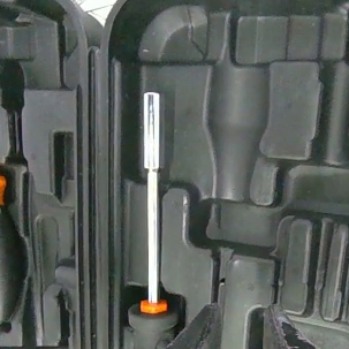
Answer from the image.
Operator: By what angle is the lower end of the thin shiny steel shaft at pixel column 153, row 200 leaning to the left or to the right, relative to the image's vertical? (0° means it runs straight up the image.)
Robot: Right by 1°
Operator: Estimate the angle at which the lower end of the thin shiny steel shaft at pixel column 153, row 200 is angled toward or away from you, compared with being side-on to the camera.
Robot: Away by 6°
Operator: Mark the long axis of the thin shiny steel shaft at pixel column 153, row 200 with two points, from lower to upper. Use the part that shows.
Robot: column 155, row 302 and column 151, row 92
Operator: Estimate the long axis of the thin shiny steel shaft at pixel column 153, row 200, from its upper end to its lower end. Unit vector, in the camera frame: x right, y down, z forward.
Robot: [0.00, 1.00, 0.05]
